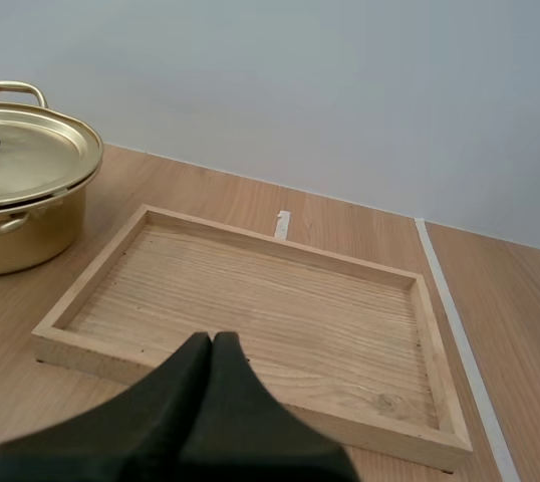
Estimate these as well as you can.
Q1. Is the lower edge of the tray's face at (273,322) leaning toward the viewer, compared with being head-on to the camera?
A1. yep

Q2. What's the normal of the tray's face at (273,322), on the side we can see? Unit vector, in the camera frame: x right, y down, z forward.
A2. x=0.20, y=-0.79, z=-0.57

